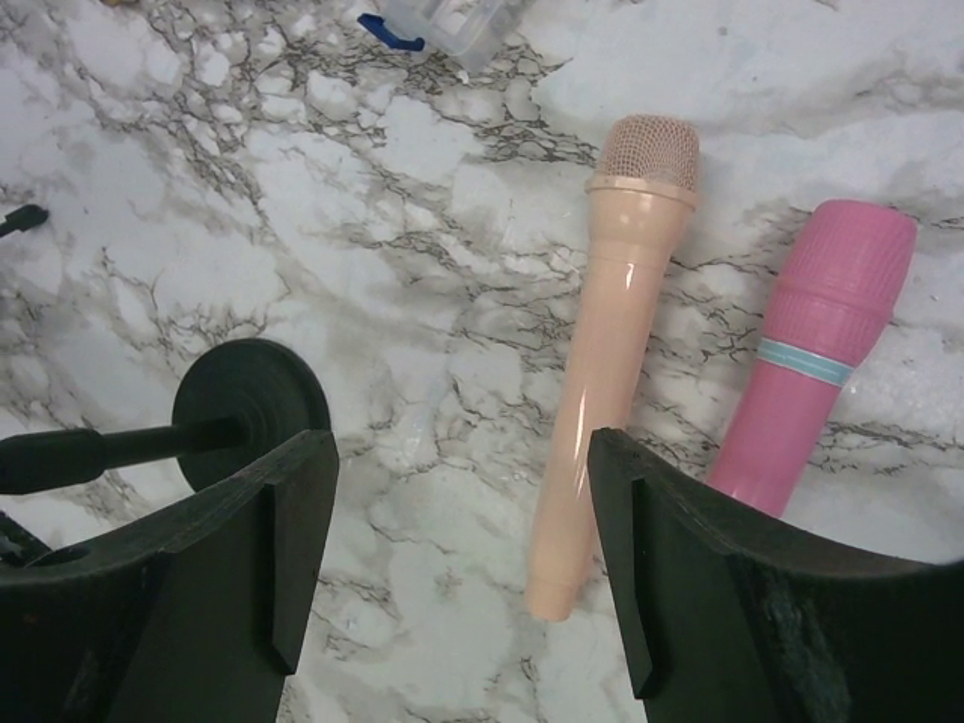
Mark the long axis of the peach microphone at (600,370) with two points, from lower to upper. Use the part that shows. (535,616) and (664,117)
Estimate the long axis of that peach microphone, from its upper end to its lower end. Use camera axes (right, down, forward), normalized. (-0.21, 0.96, 0.18)
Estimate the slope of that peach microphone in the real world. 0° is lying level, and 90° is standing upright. 5 degrees
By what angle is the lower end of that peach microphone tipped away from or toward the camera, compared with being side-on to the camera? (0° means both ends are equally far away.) 10 degrees away
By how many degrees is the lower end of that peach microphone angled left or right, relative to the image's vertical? 15 degrees left
